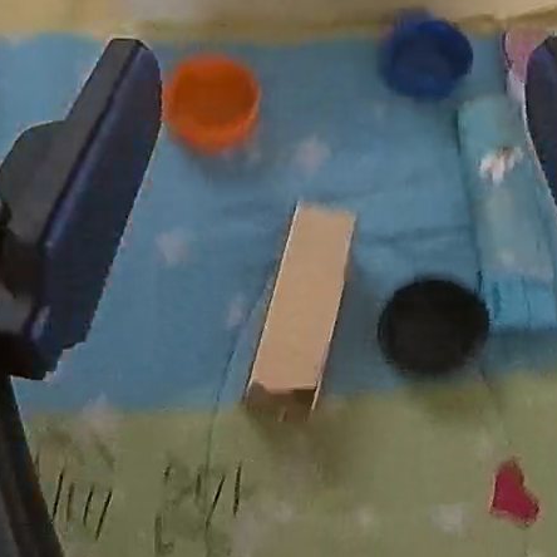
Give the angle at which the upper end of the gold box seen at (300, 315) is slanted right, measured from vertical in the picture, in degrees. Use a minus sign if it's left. 14
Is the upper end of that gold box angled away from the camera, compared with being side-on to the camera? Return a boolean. true
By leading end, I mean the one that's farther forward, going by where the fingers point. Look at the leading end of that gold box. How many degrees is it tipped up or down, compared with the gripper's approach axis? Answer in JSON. {"direction": "up", "degrees": 24}
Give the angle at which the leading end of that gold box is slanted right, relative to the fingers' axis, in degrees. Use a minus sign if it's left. 12
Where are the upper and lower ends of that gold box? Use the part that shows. (326, 207) and (273, 422)
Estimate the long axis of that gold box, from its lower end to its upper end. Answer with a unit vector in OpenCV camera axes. (0.24, -0.92, 0.30)
